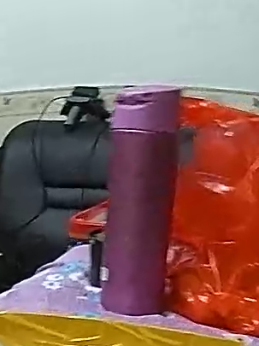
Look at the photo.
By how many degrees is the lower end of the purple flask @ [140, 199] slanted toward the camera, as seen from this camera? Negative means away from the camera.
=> -5
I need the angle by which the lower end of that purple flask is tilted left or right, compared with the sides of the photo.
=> 5° left
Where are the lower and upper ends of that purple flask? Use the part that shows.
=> [129, 314] and [149, 84]
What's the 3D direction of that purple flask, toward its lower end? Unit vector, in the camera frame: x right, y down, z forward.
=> [-0.08, 1.00, 0.04]
